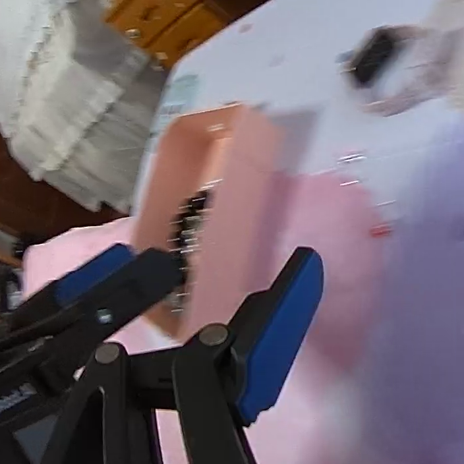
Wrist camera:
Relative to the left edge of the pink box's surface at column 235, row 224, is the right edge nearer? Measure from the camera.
No
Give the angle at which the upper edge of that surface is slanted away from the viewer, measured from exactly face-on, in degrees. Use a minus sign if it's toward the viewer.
-7
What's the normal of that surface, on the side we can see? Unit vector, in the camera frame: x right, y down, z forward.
[0.56, 0.12, -0.82]
